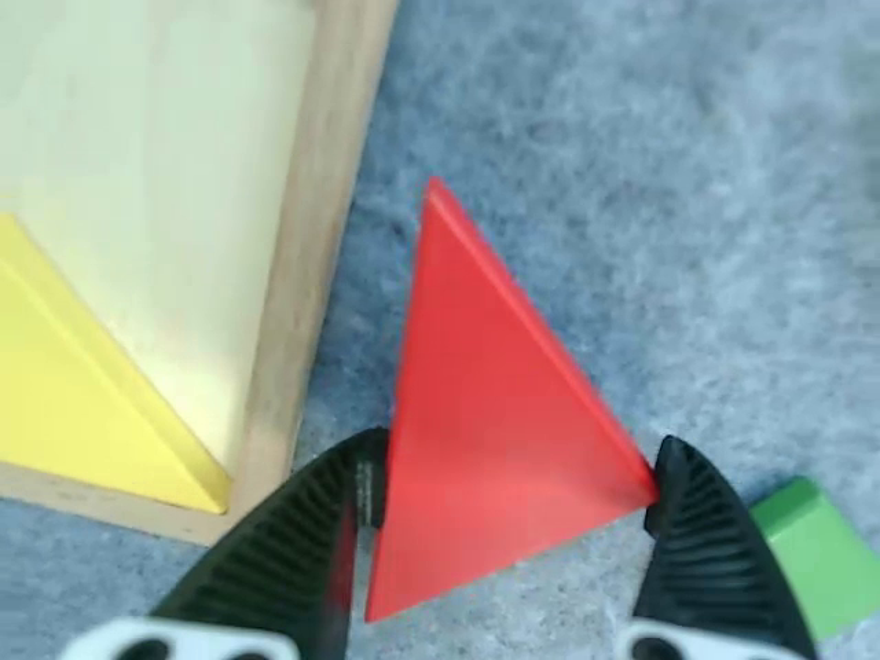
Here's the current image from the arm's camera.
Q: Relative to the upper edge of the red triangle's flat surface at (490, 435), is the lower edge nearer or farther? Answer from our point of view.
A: farther
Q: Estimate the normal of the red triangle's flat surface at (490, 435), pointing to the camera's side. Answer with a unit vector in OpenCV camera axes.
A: (-0.04, 0.52, -0.85)
